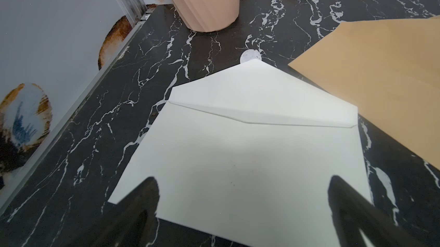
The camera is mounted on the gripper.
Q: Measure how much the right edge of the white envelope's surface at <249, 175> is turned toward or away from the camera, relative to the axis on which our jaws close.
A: Toward by 6 degrees
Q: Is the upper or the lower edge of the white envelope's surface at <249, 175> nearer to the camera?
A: Lower
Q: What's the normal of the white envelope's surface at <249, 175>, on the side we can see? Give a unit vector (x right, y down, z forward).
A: (-0.21, -0.46, -0.86)
